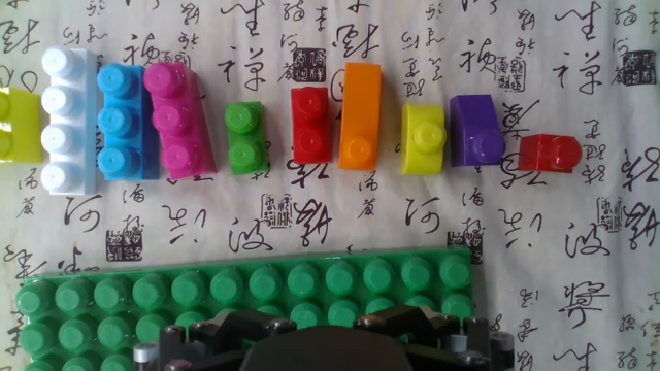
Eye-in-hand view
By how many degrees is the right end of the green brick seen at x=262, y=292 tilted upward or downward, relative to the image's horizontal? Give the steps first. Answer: Ends: right x=472, y=268; left x=16, y=319
Result: up by 6 deg
